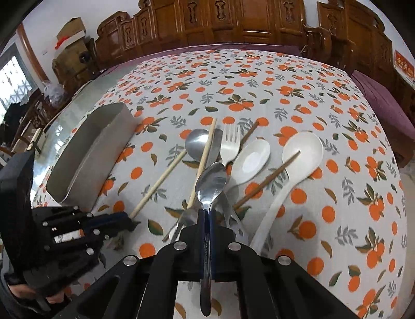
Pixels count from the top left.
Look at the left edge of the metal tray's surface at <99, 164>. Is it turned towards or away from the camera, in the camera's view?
Towards.
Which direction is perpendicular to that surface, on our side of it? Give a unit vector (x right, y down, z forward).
[0.94, 0.14, -0.30]
